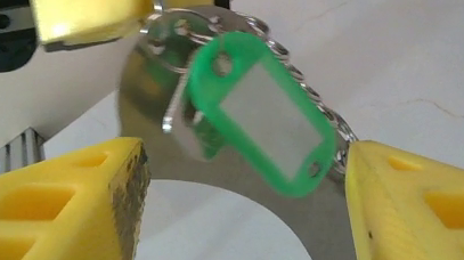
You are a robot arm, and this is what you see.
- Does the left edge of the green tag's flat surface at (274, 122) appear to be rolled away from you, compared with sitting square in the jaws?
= No
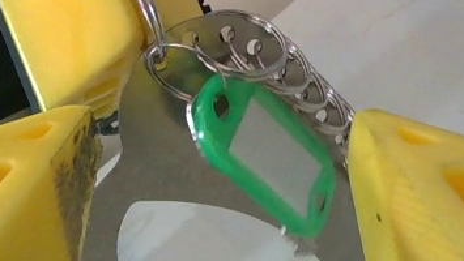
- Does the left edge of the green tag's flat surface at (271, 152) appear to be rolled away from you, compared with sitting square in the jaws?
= No
